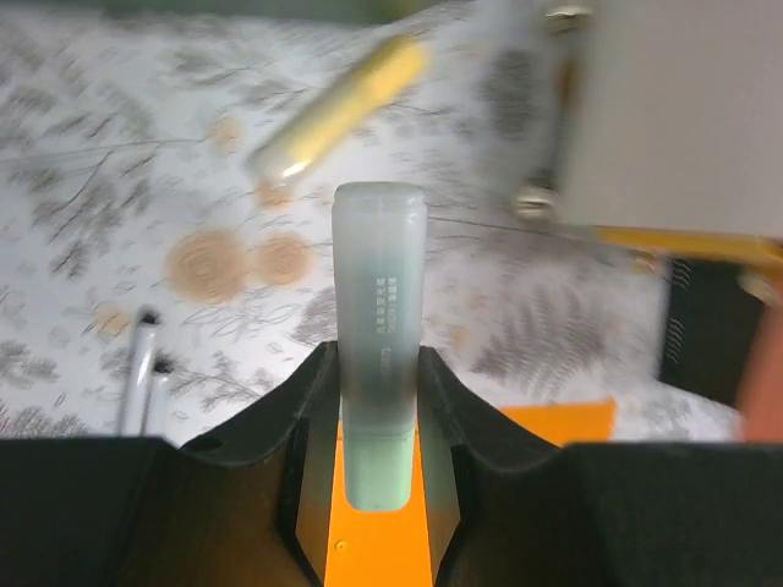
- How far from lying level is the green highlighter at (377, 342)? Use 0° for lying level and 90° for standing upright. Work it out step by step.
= Ends: lower (379, 510); upper (376, 182)
Axis, upper to lower (right, down, forward): x=-0.01, y=0.90, z=0.43
Up: x=0.51, y=0.20, z=-0.84
Result: 10°
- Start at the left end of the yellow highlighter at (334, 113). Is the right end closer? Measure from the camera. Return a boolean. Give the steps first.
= Ends: right (420, 41); left (254, 182)
Axis, left to right (right, down, forward): x=0.74, y=-0.67, z=0.10
Result: false
